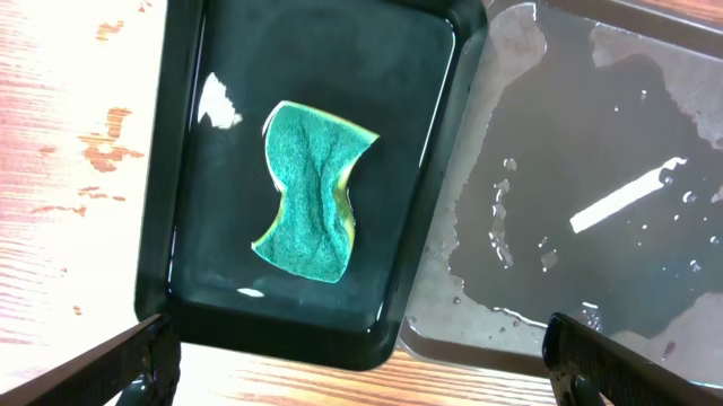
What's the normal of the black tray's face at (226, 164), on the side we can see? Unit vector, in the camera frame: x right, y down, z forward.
x=0.06, y=0.23, z=-0.97
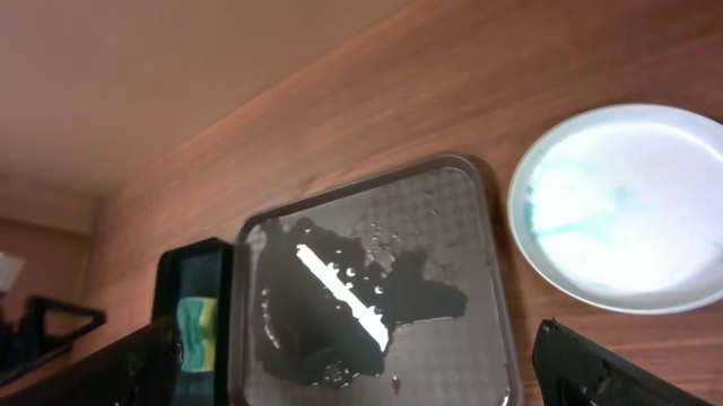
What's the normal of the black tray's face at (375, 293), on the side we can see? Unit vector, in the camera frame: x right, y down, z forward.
x=-0.53, y=-0.27, z=-0.80
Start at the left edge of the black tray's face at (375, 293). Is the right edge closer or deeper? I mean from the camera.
closer
